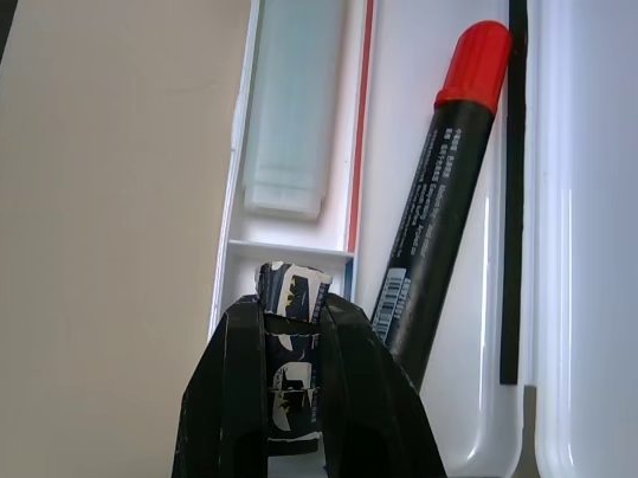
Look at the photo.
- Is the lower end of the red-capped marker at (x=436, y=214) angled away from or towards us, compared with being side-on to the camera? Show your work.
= Ends: lower (x=390, y=379); upper (x=489, y=21)
Axis, upper to lower (right, down, forward): [-0.29, 0.91, -0.28]
Result: towards us
